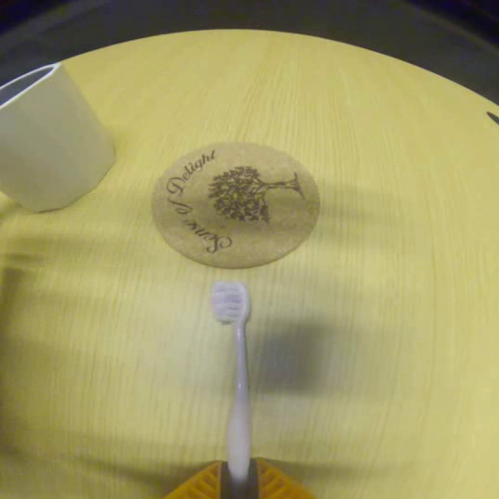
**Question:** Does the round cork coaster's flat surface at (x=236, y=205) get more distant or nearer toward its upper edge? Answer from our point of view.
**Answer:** more distant

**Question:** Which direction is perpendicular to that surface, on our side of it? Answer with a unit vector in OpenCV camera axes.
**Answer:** (0.01, -0.39, -0.92)

